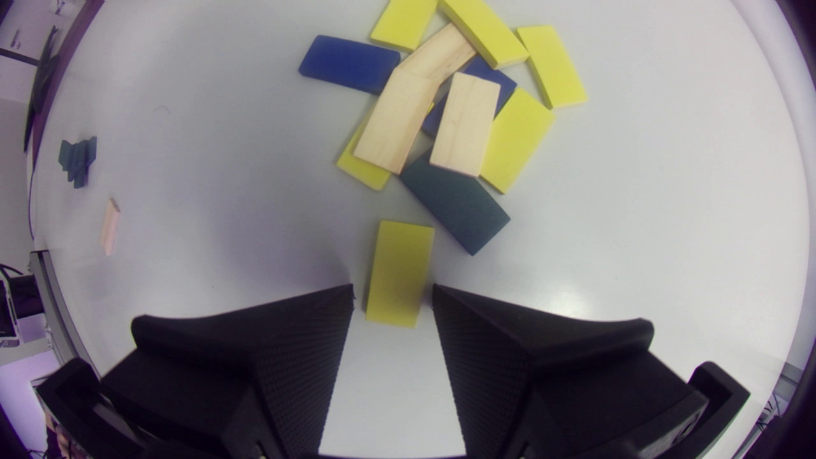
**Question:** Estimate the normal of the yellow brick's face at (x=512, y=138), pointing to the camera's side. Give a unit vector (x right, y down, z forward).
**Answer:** x=-0.07, y=0.04, z=-1.00

